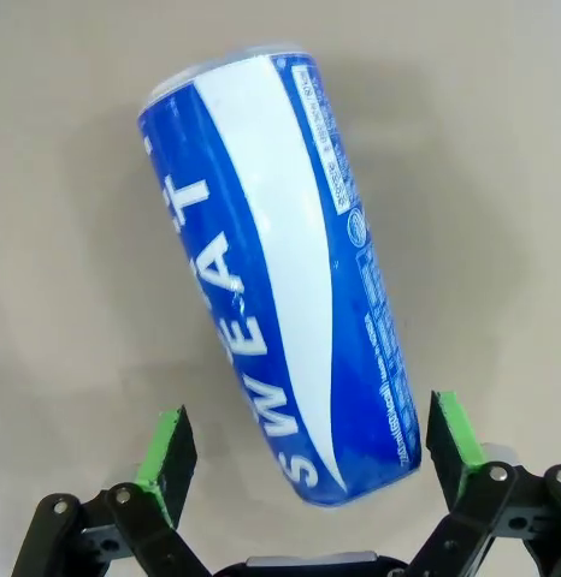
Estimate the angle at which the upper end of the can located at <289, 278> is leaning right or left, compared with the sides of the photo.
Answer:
Left by 19°.
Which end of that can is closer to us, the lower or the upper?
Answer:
The upper end.
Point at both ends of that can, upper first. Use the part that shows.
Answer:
<214, 59> and <362, 498>
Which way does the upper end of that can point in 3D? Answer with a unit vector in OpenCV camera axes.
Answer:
x=-0.31, y=-0.91, z=-0.29
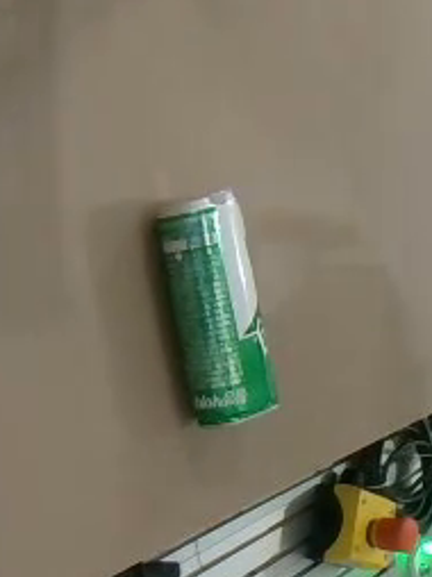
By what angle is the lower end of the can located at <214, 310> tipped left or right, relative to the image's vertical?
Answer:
Right by 11°.
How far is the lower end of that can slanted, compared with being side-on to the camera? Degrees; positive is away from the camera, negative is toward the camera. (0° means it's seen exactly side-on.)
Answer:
7
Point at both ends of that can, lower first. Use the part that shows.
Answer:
<239, 421> and <194, 197>
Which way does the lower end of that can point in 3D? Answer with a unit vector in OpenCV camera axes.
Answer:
x=0.21, y=0.97, z=0.09
